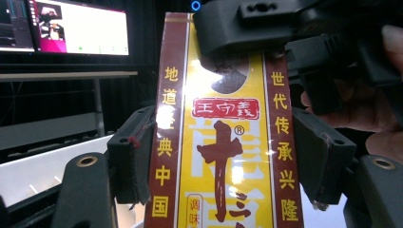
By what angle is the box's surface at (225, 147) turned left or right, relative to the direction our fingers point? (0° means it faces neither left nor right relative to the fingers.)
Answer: left by 1 deg
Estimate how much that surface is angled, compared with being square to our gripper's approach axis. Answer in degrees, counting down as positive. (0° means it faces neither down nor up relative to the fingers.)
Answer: -35
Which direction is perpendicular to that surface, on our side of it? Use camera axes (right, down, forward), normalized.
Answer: [-0.02, -0.28, -0.96]
